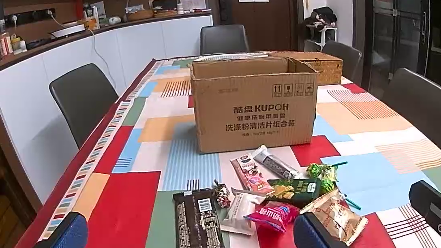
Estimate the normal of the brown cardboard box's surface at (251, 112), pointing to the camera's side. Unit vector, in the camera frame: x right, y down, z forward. x=0.10, y=0.46, z=-0.88
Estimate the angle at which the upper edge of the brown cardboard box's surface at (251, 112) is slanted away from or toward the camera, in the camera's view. Toward by 26°
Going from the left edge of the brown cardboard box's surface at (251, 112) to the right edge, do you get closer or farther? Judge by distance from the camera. Farther
